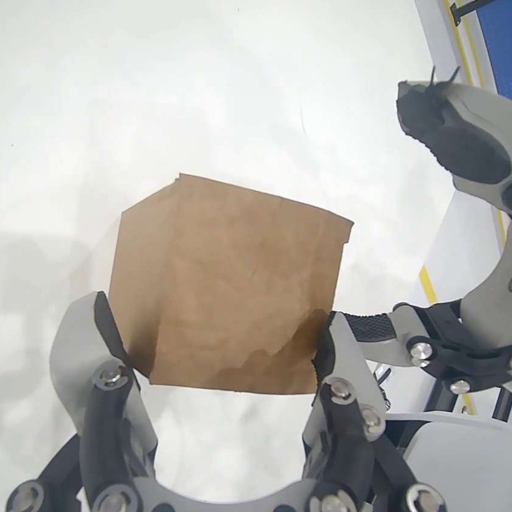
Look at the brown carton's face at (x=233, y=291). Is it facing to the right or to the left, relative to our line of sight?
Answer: right
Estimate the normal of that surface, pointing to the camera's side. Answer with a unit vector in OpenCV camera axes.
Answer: (0.38, -0.09, -0.92)
